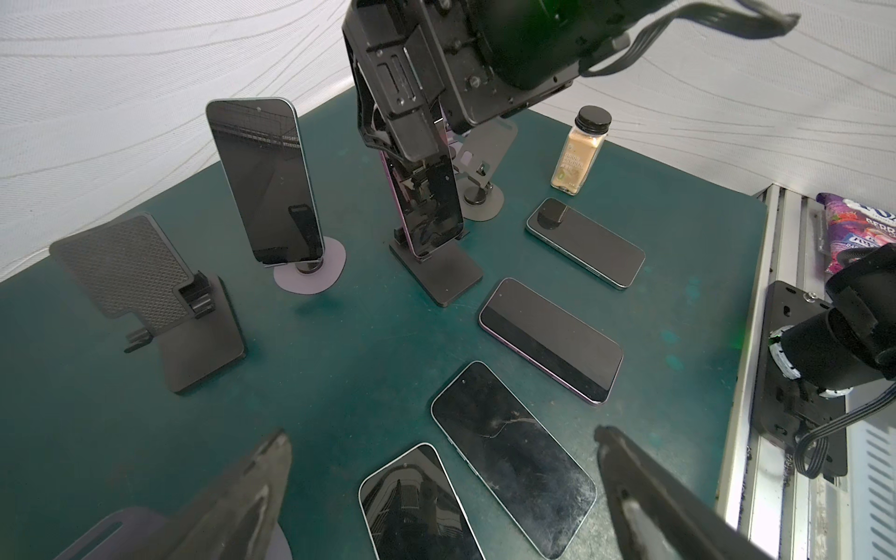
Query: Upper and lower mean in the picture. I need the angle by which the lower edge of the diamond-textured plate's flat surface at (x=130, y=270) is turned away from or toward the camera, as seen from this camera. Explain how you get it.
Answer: Normal (right, down, forward): (0.54, 0.27, -0.80)
Result: away by 14 deg
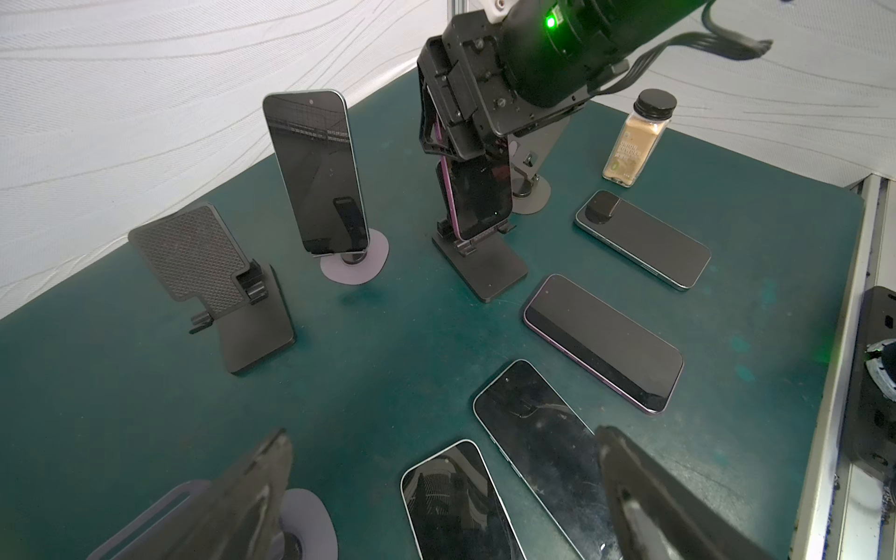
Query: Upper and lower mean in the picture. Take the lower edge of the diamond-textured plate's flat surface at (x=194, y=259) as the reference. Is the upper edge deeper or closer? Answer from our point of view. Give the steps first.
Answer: Normal (right, down, forward): (0.44, 0.29, -0.85)
Result: closer
